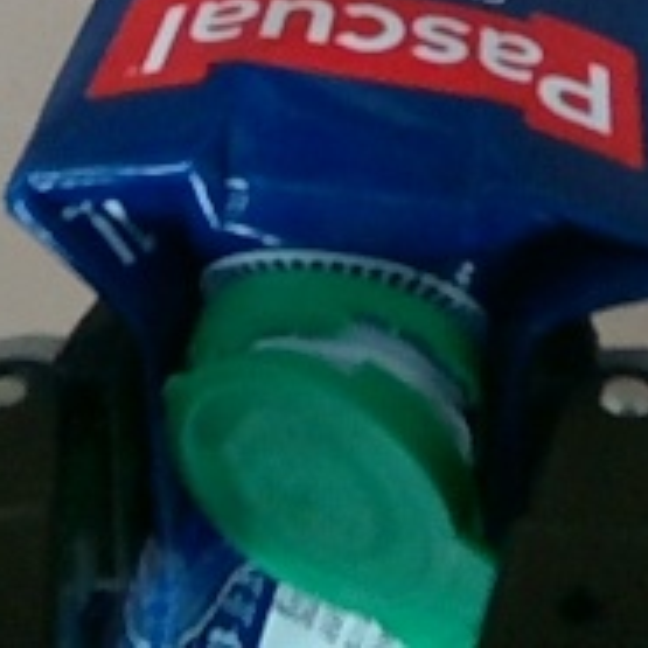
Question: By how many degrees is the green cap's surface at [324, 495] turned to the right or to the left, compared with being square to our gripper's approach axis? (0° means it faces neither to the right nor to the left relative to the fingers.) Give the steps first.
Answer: Normal (right, down, forward): (-0.30, 0.61, -0.73)
Fingers: (0.08, -0.43, 0.90)
Result: 14 degrees left

